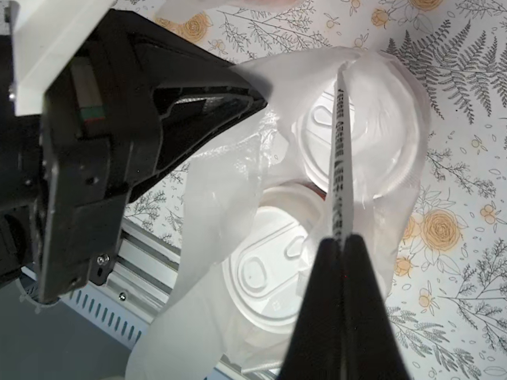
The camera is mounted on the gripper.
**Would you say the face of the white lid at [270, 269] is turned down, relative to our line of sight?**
yes

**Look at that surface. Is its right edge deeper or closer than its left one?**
closer

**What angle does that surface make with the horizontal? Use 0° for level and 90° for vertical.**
4 degrees

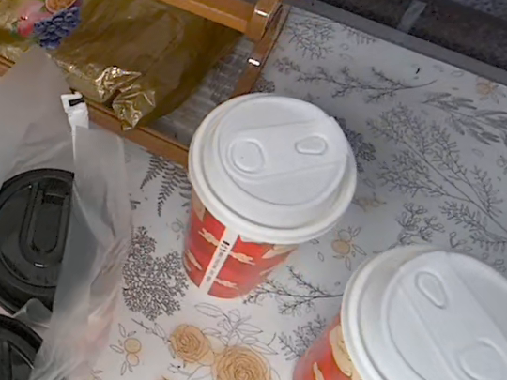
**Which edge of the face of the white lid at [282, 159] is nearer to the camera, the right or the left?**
left

